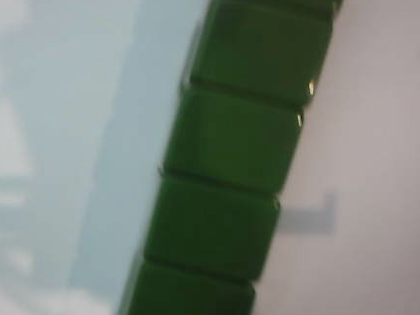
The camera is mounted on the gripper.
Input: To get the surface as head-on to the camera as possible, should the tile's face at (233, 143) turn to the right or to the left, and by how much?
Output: Turn it left by 13°
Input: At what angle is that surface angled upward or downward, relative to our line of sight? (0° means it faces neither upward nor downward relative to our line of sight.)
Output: Up by 4°
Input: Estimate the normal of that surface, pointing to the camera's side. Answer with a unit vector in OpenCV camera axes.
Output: x=0.17, y=-0.04, z=-0.98
